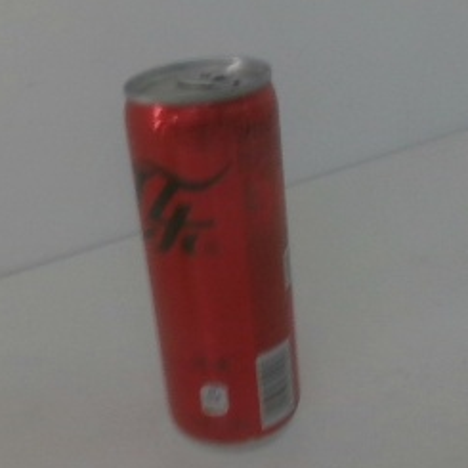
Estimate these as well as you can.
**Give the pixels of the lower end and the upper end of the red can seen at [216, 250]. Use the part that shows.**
[234, 442] and [198, 59]

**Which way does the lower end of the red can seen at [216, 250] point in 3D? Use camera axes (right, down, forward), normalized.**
x=0.08, y=0.89, z=0.44

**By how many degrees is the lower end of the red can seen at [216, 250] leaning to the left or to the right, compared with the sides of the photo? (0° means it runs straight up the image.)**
Right by 5°

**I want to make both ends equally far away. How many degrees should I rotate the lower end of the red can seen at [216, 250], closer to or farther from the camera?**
Turn it closer to the camera by 29°

